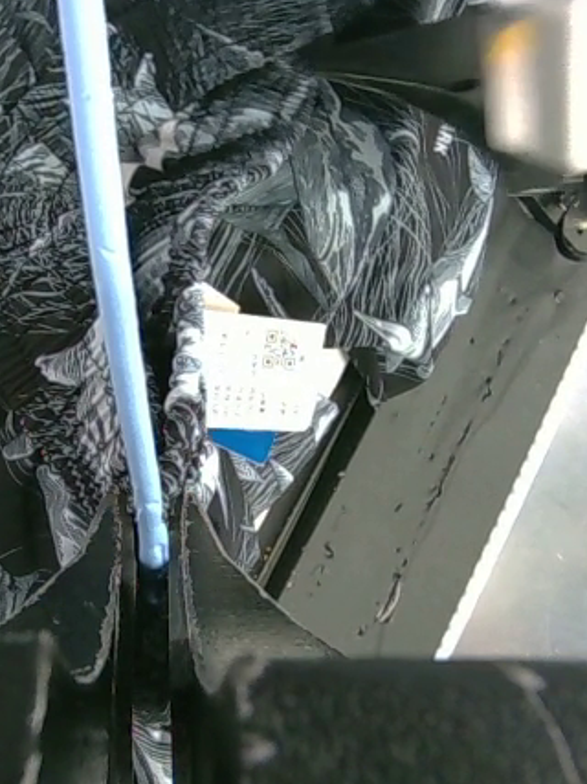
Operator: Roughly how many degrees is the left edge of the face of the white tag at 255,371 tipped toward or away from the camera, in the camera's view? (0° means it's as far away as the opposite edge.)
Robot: toward the camera by 35 degrees
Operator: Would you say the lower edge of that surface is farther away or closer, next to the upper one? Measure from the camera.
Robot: farther away
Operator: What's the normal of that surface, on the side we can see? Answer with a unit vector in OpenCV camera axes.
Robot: (0.60, 0.21, -0.77)
